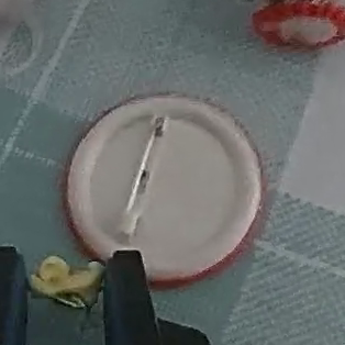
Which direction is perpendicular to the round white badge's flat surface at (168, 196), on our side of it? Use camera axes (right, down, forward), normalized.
[0.03, -0.36, -0.93]
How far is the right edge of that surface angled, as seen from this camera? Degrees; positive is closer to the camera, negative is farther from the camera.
-1
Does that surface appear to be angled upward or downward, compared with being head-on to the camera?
up
